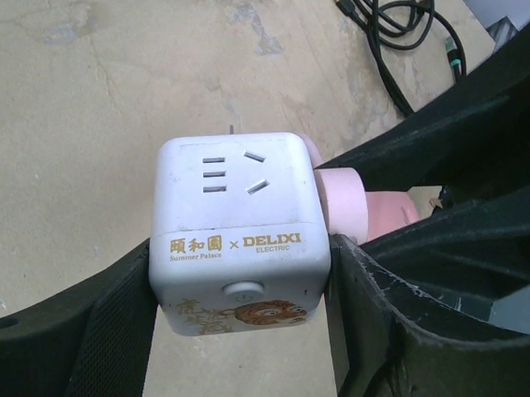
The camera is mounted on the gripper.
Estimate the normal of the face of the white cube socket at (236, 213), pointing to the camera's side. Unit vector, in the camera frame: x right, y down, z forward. x=0.03, y=-0.52, z=-0.85
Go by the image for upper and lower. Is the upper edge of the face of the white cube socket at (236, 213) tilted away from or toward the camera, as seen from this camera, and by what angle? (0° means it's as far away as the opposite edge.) away from the camera by 30 degrees
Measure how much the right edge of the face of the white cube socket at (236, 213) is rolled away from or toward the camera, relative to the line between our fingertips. away from the camera by 2 degrees
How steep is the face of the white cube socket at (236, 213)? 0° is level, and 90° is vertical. 32 degrees
